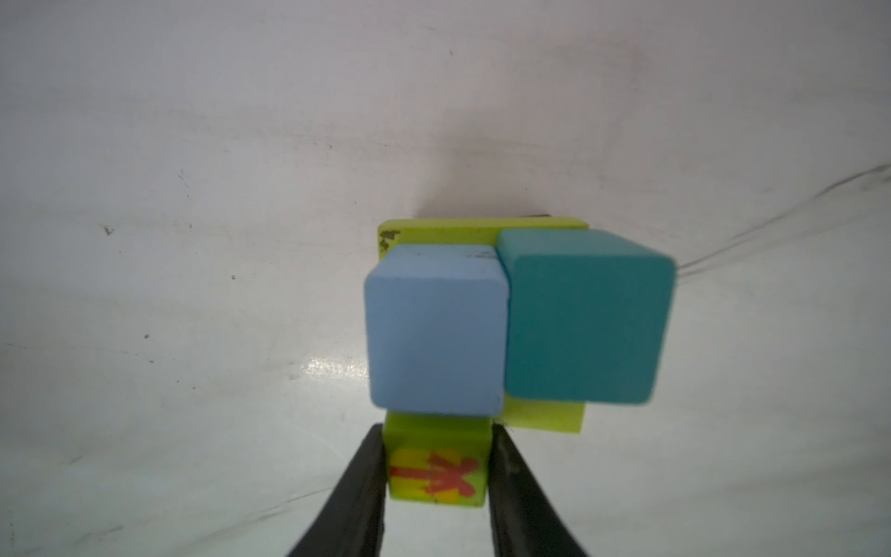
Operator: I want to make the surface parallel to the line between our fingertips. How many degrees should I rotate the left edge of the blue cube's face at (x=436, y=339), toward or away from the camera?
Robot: Turn it 6° toward the camera
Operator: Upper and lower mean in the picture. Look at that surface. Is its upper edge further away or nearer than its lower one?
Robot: Nearer
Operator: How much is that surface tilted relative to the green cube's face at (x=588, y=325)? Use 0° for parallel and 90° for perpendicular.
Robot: 0°
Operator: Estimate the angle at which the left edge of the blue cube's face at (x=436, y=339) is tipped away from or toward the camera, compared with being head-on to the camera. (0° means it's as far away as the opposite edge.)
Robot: 6° away from the camera
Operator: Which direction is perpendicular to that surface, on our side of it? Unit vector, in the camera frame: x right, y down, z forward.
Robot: (-0.06, 0.29, -0.95)
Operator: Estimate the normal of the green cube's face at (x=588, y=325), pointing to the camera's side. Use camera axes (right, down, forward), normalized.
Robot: (-0.06, 0.29, -0.95)
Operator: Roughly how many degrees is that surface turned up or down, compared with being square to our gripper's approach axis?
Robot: 12° up
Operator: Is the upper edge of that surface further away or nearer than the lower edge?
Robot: Nearer
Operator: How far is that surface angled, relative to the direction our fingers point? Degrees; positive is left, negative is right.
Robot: 6
